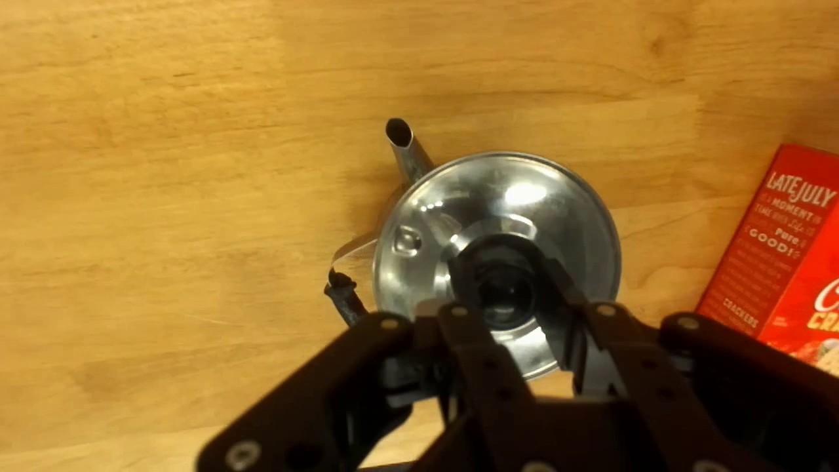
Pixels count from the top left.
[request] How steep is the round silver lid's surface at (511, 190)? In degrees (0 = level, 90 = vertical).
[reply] 17 degrees.
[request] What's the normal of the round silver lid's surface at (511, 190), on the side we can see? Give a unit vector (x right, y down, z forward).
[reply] (0.02, 0.14, -0.99)
